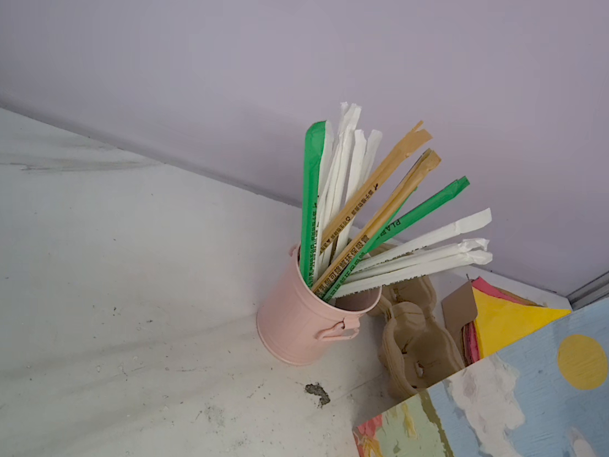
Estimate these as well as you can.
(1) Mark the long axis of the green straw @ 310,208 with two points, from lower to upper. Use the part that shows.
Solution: 306,286 and 314,121
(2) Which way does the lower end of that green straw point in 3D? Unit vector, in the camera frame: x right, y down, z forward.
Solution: x=-0.03, y=0.83, z=0.55
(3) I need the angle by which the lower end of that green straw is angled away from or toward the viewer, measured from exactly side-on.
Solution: 32 degrees away
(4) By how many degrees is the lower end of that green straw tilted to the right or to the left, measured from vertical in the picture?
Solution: 3 degrees left
